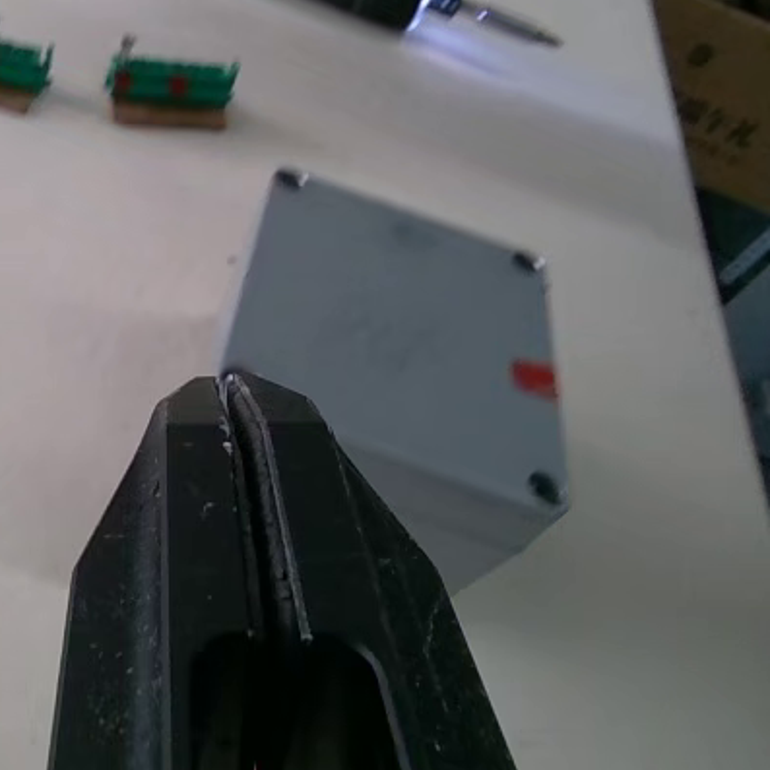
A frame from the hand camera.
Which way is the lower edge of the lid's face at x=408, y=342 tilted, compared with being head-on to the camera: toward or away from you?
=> toward
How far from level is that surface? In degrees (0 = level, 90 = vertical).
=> 1°
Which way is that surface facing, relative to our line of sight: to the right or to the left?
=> right
